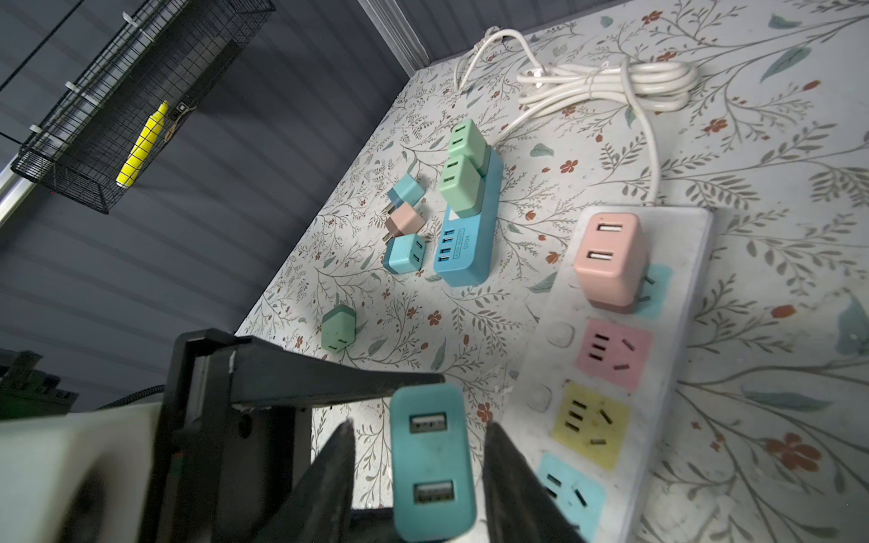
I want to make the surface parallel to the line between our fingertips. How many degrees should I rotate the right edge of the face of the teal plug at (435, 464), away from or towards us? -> turn it 1° away from us
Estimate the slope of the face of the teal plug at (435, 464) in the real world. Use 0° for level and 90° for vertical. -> 39°
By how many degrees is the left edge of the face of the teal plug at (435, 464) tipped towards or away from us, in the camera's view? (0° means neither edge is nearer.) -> 2° towards
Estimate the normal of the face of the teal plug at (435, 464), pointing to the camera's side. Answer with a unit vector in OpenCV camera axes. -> x=0.04, y=-0.38, z=-0.92
